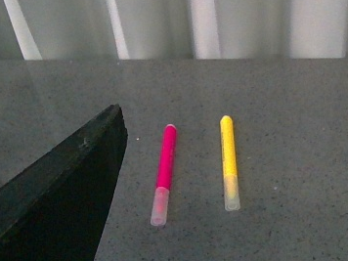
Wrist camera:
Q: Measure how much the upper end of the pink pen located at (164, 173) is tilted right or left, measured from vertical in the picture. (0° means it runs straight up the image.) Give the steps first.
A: Ends: upper (171, 124); lower (157, 226)
Result: 8° right
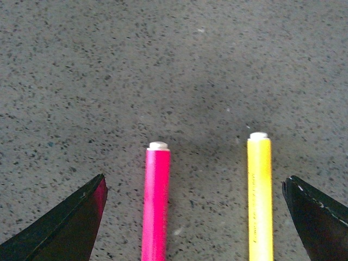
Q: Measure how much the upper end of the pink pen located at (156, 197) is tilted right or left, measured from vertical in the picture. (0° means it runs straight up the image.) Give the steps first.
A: Ends: upper (158, 142); lower (153, 260)
Result: 3° right
